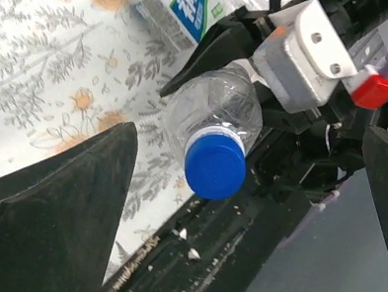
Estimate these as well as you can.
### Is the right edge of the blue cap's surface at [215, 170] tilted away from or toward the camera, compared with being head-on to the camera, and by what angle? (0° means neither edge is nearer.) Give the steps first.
Normal (right, down, forward): [0.01, 0.37, -0.93]
Result: Away by 4°.

